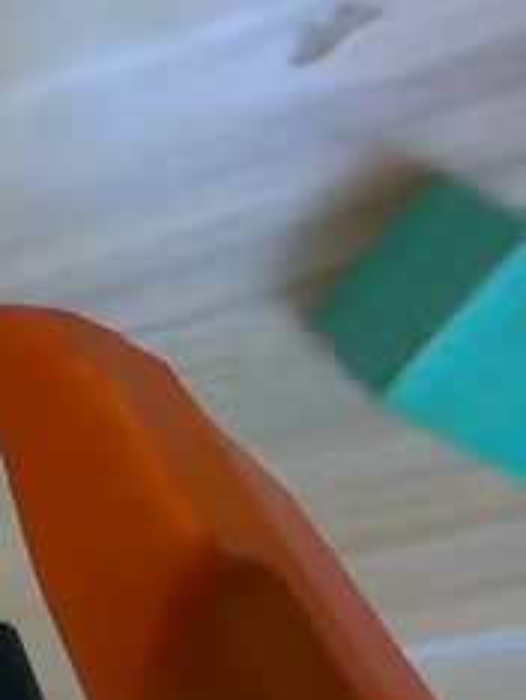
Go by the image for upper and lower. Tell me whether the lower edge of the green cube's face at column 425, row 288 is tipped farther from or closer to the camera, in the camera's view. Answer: closer
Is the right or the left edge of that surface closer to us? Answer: right
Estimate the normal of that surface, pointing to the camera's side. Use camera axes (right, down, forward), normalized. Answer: [-0.78, -0.47, -0.42]
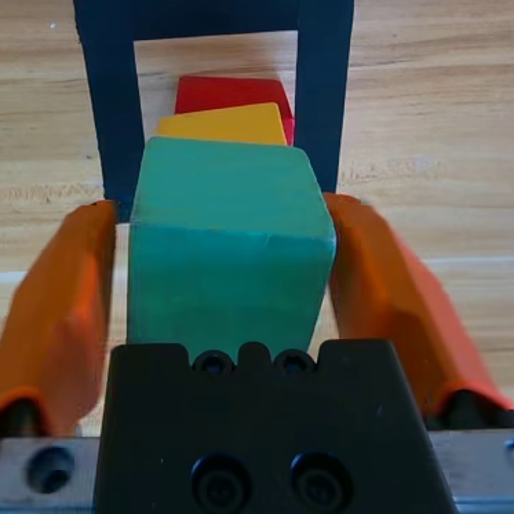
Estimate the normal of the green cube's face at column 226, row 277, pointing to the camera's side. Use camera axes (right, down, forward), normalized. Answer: [0.11, 0.57, -0.81]
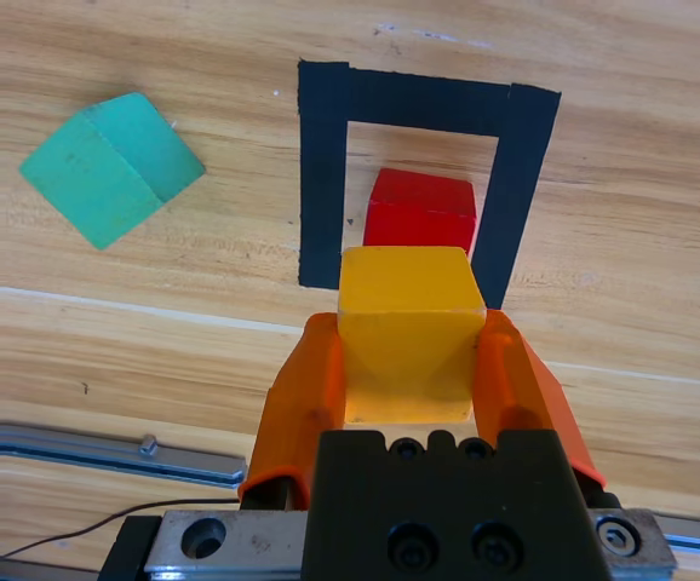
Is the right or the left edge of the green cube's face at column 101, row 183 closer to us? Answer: right
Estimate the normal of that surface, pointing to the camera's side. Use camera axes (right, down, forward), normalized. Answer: [-0.14, 0.51, -0.85]
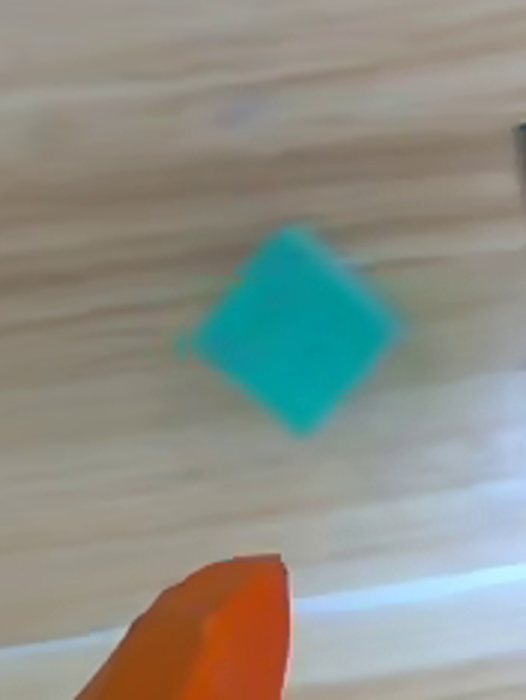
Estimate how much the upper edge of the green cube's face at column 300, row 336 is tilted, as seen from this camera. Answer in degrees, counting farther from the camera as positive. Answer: -6
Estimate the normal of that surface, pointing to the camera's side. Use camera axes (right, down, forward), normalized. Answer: [-0.14, 0.11, -0.98]
